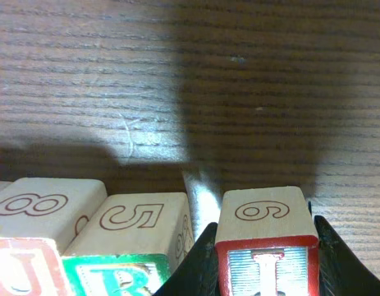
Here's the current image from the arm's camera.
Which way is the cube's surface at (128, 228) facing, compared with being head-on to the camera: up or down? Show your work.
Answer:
Normal (right, down, forward): [-0.09, -0.90, -0.42]
Result: Up
